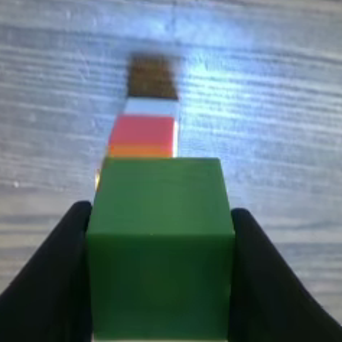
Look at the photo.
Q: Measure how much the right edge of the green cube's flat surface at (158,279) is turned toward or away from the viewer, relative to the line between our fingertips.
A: 1° away
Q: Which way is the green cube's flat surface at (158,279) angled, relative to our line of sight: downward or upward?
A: Down
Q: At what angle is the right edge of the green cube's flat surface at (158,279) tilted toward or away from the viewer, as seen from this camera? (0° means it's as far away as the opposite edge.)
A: 0°
